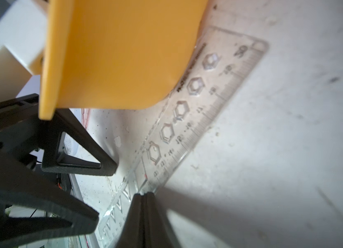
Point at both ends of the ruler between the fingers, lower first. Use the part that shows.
(96, 238) and (246, 32)
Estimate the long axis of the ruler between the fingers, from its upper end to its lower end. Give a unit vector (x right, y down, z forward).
x=-0.53, y=0.73, z=0.42
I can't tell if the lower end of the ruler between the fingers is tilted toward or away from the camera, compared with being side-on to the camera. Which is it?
Away
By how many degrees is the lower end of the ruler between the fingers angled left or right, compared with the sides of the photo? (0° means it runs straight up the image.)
36° left
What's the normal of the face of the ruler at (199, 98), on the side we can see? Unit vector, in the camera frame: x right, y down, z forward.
x=-0.68, y=-0.03, z=-0.73
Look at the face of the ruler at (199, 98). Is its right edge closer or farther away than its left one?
Closer
